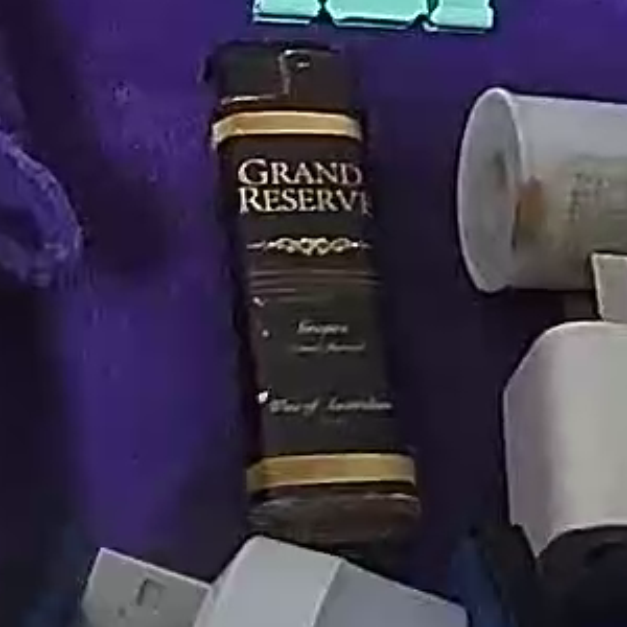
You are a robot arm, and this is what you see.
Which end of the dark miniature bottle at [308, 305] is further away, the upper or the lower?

Upper.

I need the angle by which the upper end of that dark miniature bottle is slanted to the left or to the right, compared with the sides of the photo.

7° left.

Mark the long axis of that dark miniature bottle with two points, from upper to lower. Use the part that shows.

[275, 38] and [339, 572]

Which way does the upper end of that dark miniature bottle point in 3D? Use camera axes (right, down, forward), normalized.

(-0.11, -0.88, 0.46)

